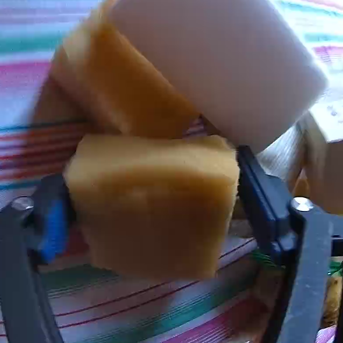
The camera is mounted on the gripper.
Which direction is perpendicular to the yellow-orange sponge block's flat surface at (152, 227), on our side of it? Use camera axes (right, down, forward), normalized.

(-0.02, 0.51, -0.86)

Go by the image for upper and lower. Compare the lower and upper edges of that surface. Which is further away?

The lower edge.

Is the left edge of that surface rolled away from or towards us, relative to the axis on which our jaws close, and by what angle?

Away from us by 4 degrees.

